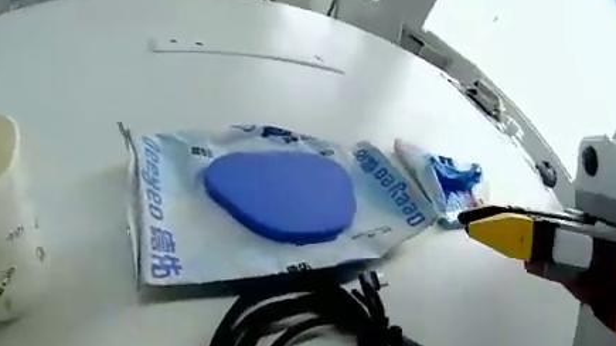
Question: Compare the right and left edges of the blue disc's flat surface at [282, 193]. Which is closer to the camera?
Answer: left

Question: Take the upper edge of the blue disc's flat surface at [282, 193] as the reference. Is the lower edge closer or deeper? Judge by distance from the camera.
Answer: closer

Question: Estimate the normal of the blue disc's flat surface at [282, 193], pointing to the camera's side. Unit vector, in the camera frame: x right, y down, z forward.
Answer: x=0.40, y=-0.71, z=-0.58

